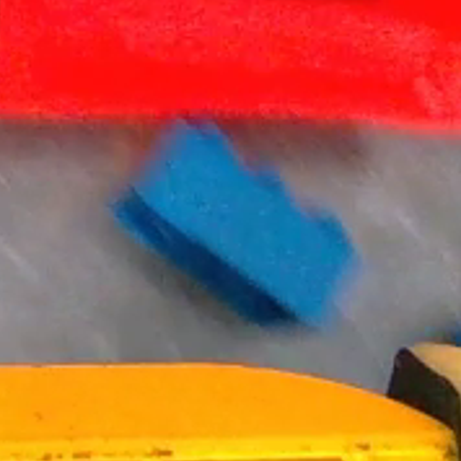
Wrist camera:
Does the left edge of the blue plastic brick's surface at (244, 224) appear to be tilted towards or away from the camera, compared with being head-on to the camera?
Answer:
Towards.
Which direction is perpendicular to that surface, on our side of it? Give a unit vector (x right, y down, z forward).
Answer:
x=0.30, y=-0.12, z=-0.95
